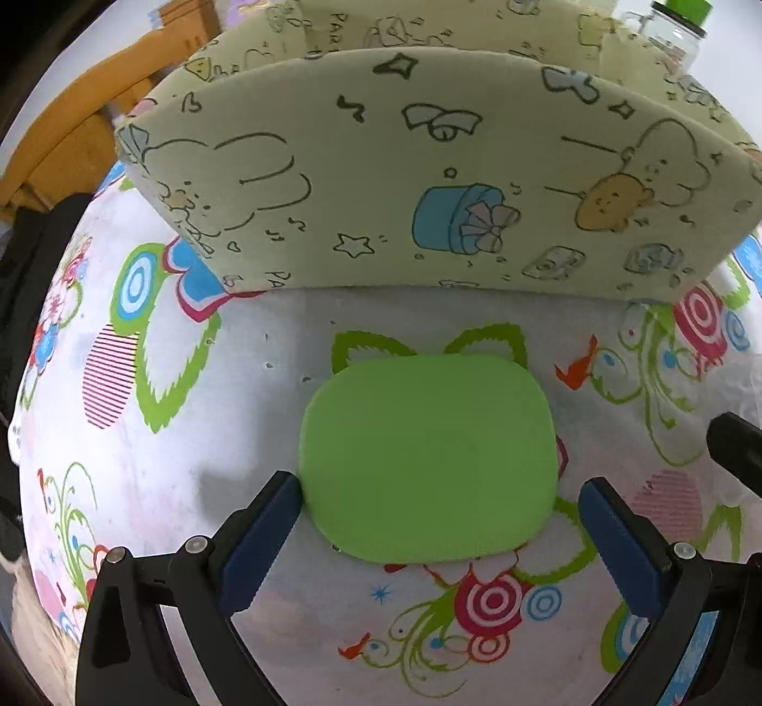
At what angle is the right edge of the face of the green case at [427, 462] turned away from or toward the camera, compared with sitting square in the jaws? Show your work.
Normal (right, down, forward): x=-0.10, y=-0.30, z=-0.95
Line between the fingertips: x=0.99, y=0.00, z=-0.16
Result: 3° away

